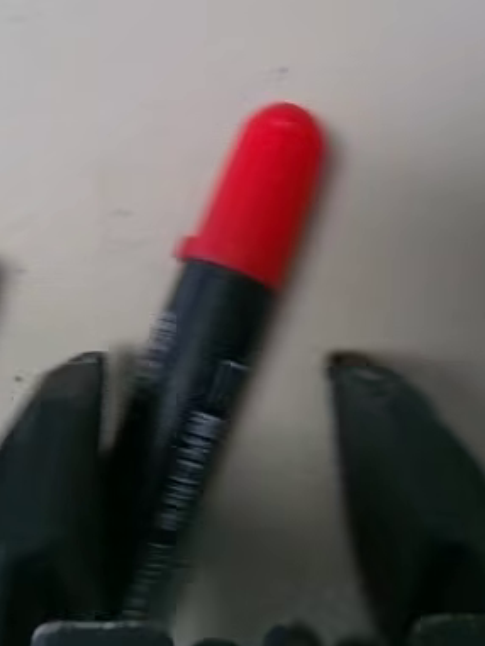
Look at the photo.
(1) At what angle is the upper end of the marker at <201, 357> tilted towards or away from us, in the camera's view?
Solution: 6° away from us
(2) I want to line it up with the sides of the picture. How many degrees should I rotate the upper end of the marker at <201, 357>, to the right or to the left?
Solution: turn it 19° to the left
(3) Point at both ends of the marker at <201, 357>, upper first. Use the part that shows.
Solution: <288, 103> and <113, 613>
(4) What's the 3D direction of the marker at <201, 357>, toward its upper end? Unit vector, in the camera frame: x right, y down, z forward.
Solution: (0.31, -0.94, 0.16)
